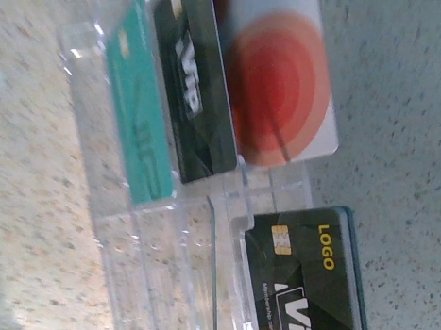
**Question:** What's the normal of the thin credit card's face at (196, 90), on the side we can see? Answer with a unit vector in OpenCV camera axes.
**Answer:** (-0.66, -0.01, -0.76)

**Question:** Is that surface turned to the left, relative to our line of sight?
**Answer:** Yes

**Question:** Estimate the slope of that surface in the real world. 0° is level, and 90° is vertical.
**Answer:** 45°

